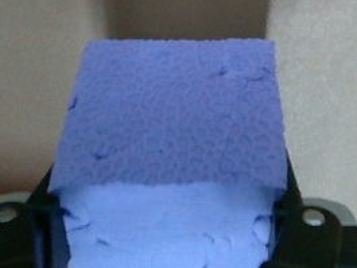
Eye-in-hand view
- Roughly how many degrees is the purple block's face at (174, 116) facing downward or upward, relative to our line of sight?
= up by 44 degrees
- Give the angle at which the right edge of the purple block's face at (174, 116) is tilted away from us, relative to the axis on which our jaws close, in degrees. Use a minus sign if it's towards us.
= 1
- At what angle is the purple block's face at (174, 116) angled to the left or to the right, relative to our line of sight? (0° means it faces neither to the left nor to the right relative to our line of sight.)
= left by 3 degrees
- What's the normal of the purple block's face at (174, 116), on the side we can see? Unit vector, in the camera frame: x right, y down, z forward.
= (-0.04, -0.67, -0.74)
